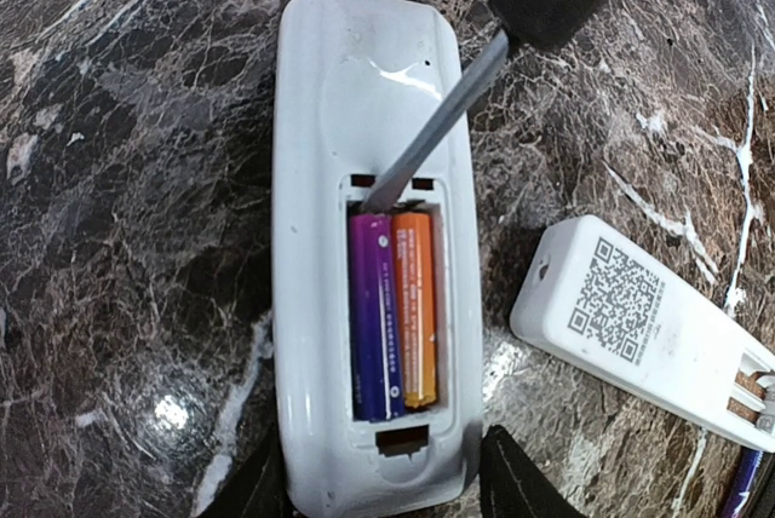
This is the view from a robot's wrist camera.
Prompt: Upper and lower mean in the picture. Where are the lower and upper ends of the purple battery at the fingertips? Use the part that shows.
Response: (381, 420) and (369, 214)

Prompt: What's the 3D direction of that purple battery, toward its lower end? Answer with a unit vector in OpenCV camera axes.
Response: x=0.06, y=0.99, z=-0.08

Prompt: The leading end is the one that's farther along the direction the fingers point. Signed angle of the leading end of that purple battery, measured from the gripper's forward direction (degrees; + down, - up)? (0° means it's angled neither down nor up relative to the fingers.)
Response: -57

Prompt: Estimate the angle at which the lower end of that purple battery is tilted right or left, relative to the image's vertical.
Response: 3 degrees right

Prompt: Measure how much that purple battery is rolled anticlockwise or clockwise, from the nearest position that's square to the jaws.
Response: 3 degrees anticlockwise

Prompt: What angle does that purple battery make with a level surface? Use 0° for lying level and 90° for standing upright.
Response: 0 degrees

